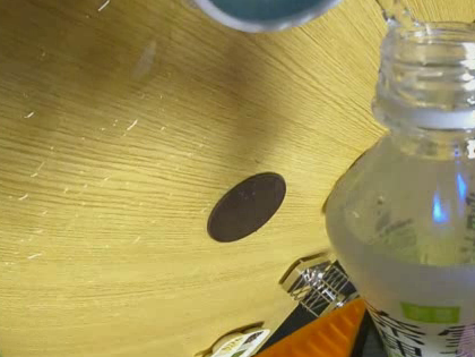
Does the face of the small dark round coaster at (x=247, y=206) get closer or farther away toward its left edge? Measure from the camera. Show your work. Normal (right, down, forward): [0.56, 0.61, -0.56]
Result: closer
